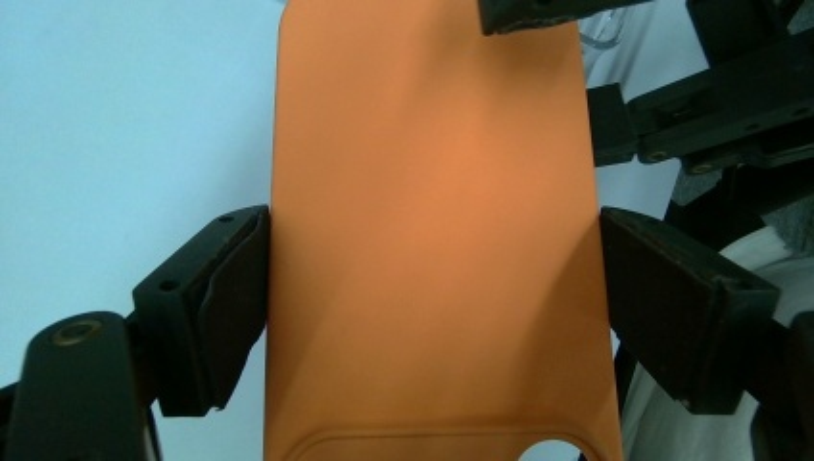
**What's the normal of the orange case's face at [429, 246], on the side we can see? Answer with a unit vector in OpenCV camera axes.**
[0.01, -0.18, -0.98]

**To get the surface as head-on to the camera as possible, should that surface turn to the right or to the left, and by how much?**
Turn it 4° left

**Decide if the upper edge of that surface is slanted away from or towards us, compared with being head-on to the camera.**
Away

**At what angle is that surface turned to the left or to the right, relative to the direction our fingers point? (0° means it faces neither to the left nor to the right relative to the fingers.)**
1° right

